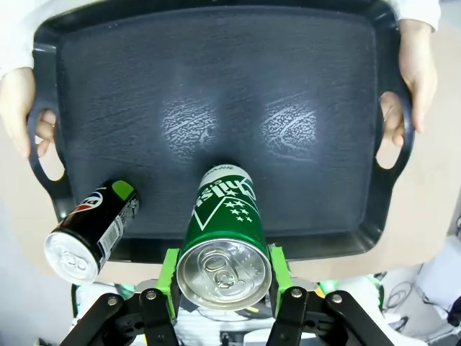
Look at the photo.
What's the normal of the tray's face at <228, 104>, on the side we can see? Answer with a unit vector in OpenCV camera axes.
(0.01, 0.32, -0.95)
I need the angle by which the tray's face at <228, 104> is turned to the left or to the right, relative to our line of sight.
0°.
